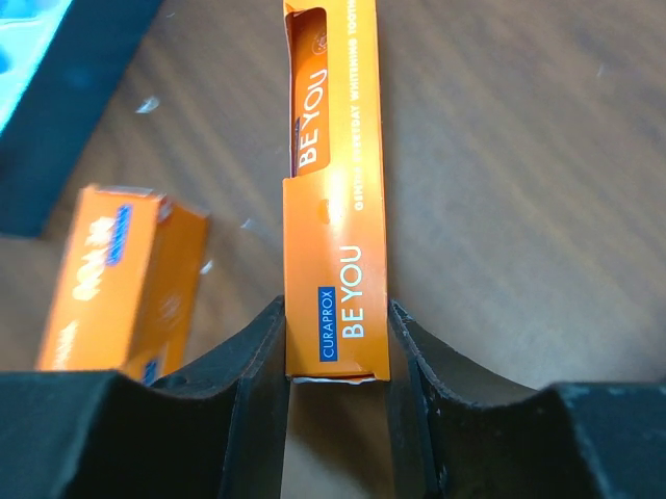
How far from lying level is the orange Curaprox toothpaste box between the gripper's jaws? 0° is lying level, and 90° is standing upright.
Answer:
4°
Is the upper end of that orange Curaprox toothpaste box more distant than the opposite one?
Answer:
Yep
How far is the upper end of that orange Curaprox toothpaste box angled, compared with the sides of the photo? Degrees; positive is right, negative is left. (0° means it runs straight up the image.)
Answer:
0
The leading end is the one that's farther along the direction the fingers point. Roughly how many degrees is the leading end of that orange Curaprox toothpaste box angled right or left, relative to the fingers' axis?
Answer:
1° left
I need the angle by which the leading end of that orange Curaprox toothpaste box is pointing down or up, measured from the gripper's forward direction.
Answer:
27° up
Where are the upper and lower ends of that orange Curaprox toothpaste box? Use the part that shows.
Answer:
(x=333, y=0) and (x=335, y=382)
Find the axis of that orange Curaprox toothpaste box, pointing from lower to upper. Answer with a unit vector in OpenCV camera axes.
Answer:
x=0.00, y=-0.97, z=0.23
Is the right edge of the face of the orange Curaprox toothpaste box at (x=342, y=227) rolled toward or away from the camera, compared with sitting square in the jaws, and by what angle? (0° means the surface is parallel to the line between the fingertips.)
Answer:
7° toward the camera
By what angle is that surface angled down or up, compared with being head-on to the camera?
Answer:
14° up
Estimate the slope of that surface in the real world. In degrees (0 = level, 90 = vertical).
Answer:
4°
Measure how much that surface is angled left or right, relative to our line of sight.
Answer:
7° left
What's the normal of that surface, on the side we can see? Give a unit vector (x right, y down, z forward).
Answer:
x=-0.14, y=-0.19, z=-0.97
